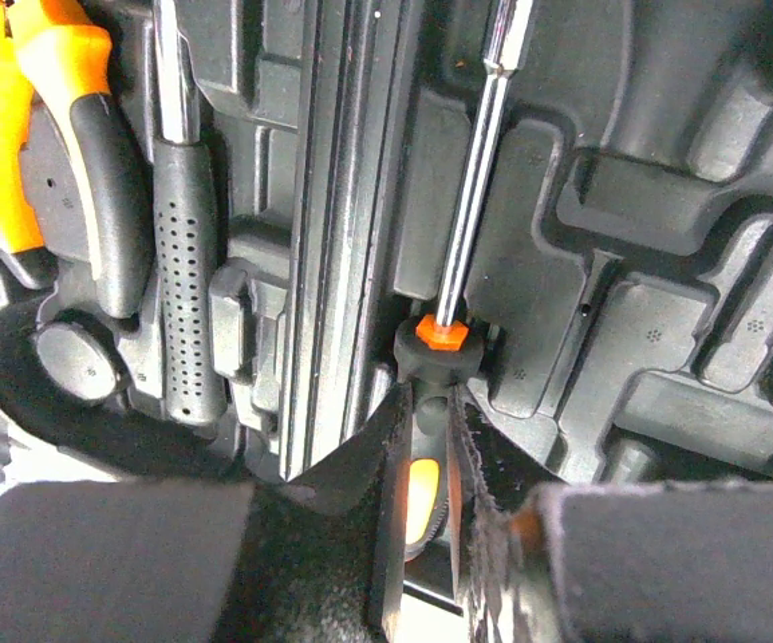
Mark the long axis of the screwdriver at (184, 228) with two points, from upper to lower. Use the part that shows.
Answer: (172, 0) and (195, 427)
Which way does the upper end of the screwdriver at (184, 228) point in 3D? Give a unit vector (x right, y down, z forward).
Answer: x=0.15, y=-0.84, z=-0.53
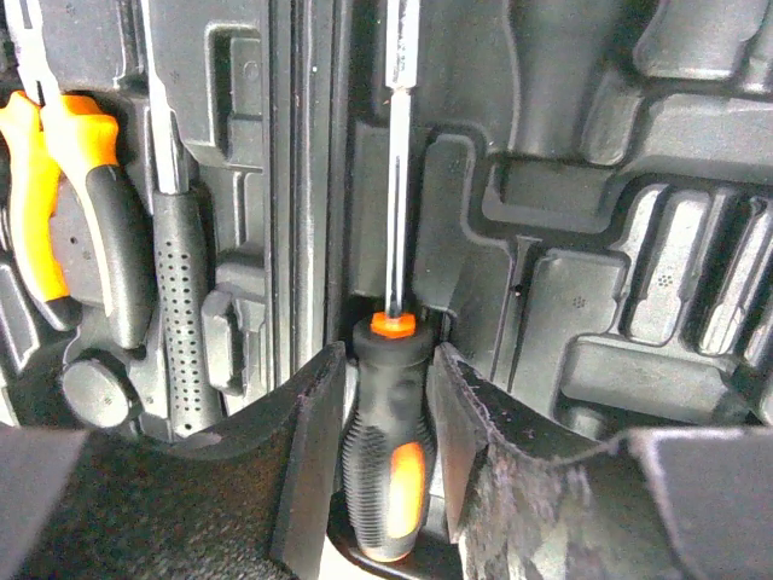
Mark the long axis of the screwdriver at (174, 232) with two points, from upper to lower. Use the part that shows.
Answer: (151, 0) and (196, 435)
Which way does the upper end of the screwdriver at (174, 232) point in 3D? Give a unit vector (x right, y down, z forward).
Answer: x=0.07, y=-0.93, z=-0.37
